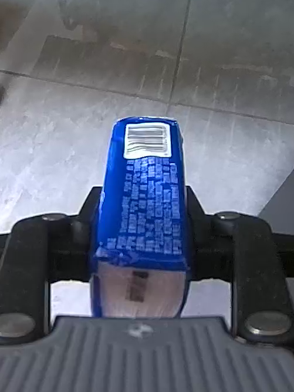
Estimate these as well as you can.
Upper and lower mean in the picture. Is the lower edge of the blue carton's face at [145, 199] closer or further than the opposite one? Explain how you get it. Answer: Normal (right, down, forward): x=0.02, y=-0.79, z=-0.61
Result: closer
